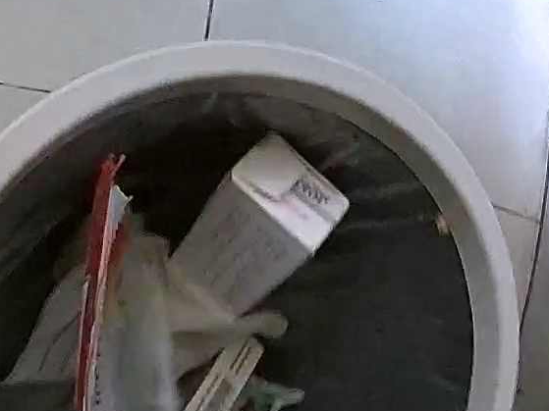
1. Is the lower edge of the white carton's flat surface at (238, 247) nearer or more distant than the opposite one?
more distant
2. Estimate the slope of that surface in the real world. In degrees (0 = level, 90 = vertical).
67 deg
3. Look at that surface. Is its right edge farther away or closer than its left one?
closer
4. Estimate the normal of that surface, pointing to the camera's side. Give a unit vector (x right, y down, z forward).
x=-0.50, y=0.61, z=-0.62
